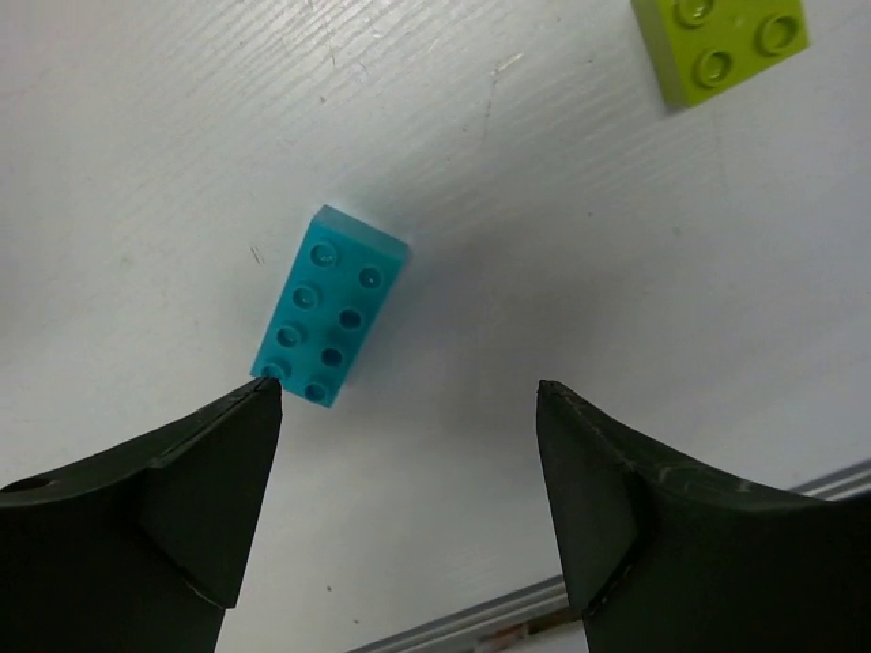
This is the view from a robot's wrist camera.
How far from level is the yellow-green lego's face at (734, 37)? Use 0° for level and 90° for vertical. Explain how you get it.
Normal (right, down, forward): x=-0.07, y=0.50, z=-0.86
Up: x=-0.03, y=0.45, z=-0.89
Result: 4°.
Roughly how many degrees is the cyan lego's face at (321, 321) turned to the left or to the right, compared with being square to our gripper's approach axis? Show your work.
Normal (right, down, forward): x=-0.02, y=0.44, z=-0.90
Fingers: x=0.00, y=-0.77, z=0.64
Result: 2° left.
